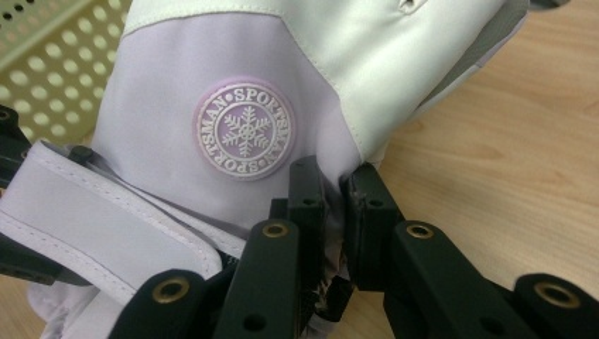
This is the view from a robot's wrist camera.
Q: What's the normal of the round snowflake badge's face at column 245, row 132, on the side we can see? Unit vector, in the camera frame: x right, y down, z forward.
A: [0.13, 0.25, -0.96]
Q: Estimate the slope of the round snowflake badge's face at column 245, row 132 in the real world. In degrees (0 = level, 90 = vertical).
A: 46 deg
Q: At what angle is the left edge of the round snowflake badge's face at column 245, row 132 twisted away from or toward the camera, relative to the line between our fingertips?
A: 7 deg toward
